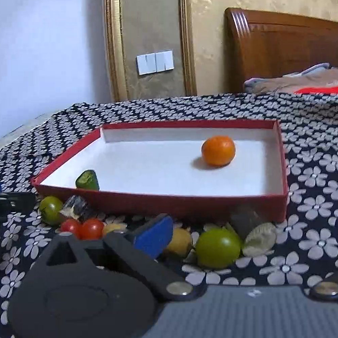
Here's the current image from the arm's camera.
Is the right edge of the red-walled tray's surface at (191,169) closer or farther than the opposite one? Closer
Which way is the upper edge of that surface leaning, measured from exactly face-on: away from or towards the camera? Away from the camera
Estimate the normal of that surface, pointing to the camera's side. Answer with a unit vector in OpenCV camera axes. (-0.20, -0.85, -0.50)
